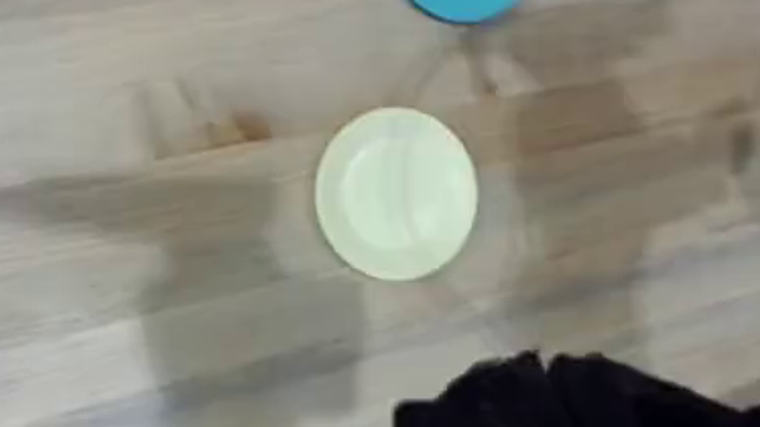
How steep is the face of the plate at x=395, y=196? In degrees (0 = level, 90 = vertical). 1 degree
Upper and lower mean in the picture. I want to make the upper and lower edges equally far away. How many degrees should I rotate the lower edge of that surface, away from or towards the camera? turn it away from the camera by 3 degrees
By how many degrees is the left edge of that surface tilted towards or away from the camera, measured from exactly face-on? towards the camera by 19 degrees
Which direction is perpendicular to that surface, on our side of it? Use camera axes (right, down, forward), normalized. x=0.31, y=-0.03, z=-0.95
